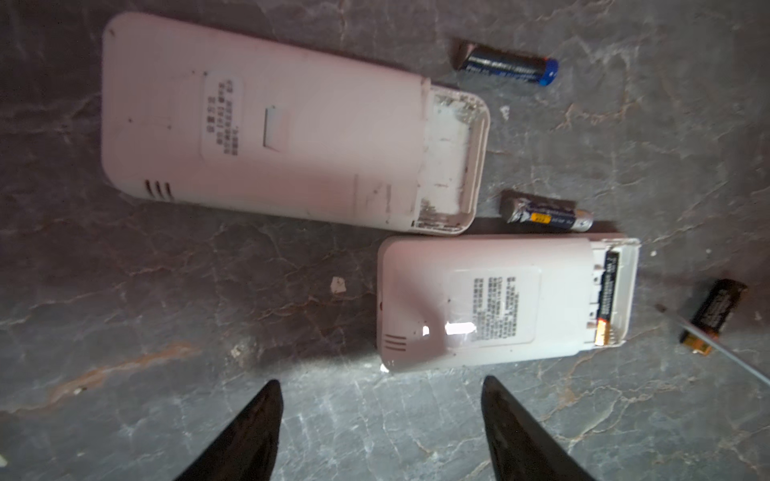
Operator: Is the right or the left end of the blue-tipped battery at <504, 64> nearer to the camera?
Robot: Left.
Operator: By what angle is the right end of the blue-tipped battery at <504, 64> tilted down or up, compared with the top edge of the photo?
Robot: Down by 11 degrees.
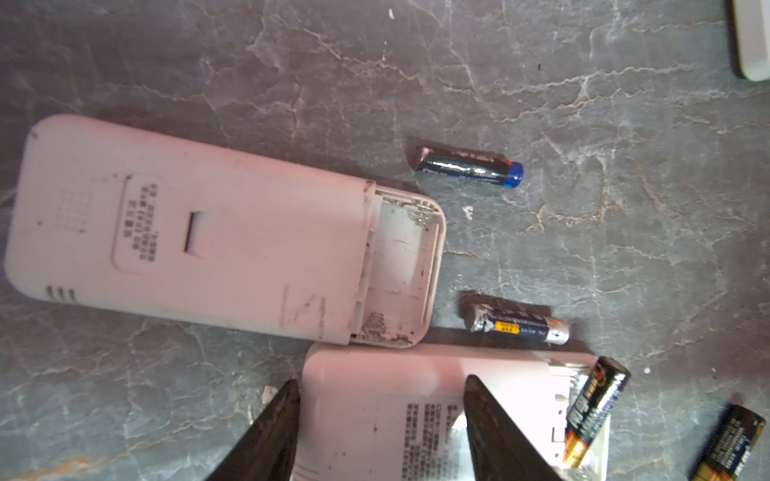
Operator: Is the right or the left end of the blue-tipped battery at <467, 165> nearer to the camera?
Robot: Left.
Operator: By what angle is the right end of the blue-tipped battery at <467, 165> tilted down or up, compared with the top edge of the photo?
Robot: Down by 12 degrees.
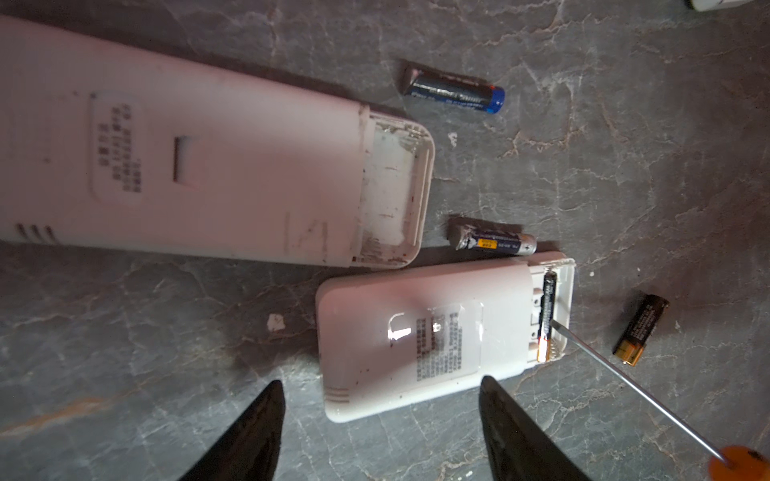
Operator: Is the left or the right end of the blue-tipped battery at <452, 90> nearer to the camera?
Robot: Left.
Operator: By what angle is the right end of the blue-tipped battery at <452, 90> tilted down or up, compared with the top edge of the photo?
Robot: Down by 14 degrees.
